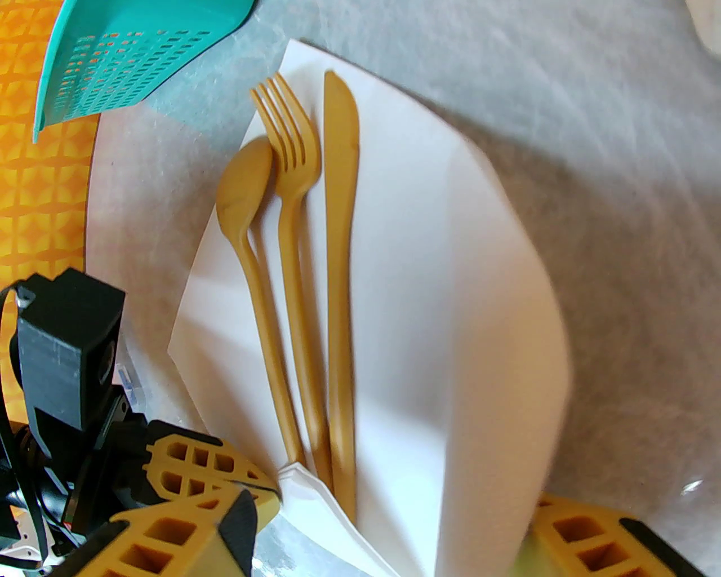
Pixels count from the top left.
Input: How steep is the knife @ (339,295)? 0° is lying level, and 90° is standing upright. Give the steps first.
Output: Ends: upper (342,70); lower (344,523)
Axis, lower to upper (right, down, forward): (0.00, -1.00, -0.07)
Up: (-0.62, 0.07, -0.78)
Result: 1 deg
